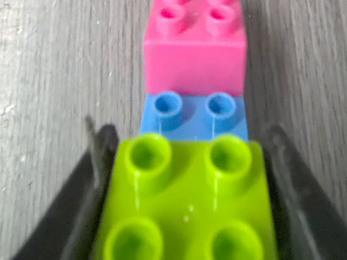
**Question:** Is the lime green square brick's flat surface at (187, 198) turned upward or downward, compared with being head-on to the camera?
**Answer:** Upward.

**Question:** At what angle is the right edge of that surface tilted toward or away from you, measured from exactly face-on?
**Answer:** Toward me by 2°.

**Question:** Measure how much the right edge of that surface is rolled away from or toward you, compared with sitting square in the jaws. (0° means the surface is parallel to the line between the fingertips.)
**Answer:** 0°.

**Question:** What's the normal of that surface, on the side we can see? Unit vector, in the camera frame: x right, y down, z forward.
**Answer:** (-0.05, -0.57, -0.82)

